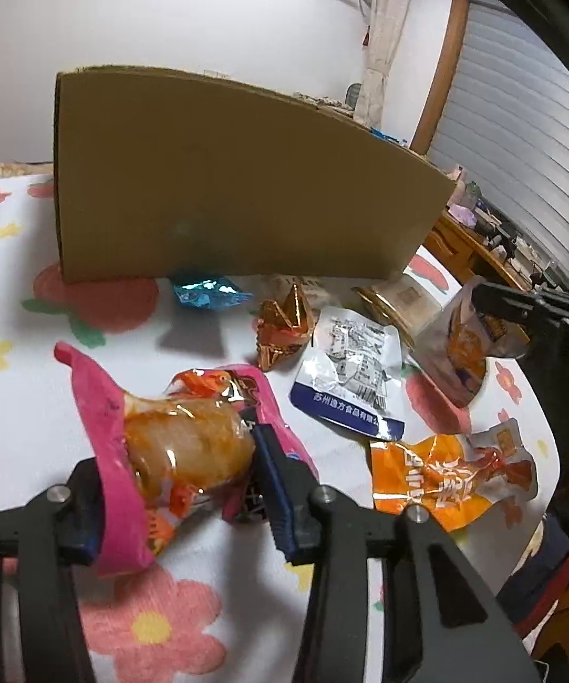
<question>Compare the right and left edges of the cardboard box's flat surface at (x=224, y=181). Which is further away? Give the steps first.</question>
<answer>Normal (right, down, forward): [0.40, 0.79, -0.47]
Result: the right edge</answer>
